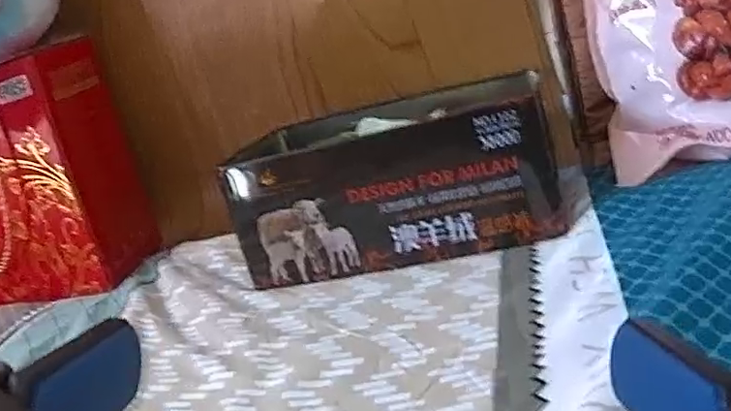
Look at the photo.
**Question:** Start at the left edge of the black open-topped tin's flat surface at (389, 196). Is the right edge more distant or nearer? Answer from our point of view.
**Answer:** nearer

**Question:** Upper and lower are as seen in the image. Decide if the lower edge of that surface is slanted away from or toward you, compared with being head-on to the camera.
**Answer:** away

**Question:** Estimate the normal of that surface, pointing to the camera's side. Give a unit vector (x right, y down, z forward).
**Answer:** x=-0.23, y=0.31, z=-0.92

